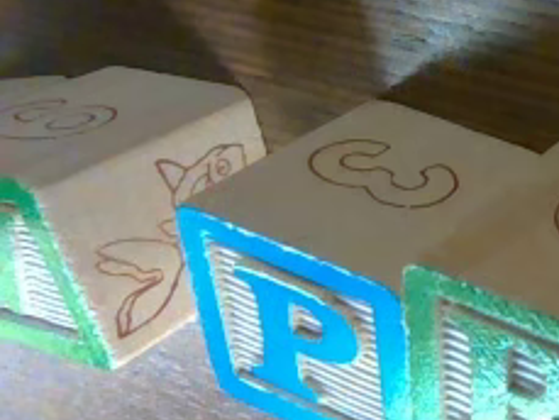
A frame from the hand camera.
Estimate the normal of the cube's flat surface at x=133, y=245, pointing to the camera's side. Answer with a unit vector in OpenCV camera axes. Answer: (0.64, 0.21, -0.74)
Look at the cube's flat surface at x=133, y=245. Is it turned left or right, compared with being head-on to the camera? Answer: Right.
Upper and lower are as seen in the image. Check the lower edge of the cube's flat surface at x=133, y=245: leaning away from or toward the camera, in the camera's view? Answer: Away.
